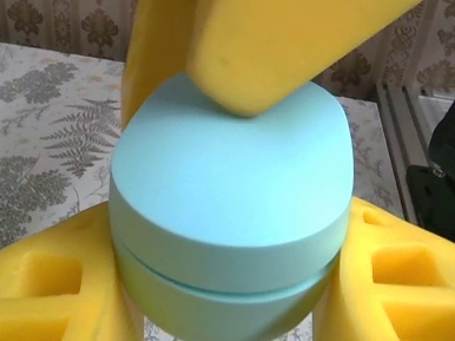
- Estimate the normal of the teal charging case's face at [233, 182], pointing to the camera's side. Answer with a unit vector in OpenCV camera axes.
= (0.09, -0.70, -0.71)
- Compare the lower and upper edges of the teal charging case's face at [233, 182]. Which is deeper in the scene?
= upper
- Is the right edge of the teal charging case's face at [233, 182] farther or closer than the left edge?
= farther
